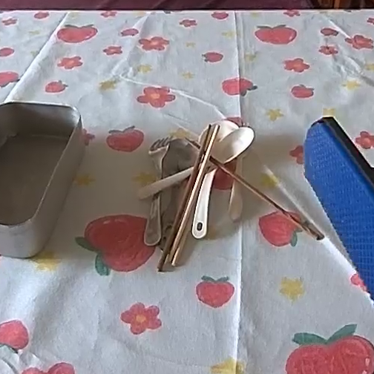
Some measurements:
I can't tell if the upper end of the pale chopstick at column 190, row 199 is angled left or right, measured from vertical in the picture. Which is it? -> Right.
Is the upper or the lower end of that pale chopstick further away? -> Upper.
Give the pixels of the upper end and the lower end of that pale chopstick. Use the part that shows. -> column 213, row 124 and column 163, row 272
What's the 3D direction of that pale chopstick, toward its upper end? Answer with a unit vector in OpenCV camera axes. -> x=0.25, y=-0.79, z=0.56
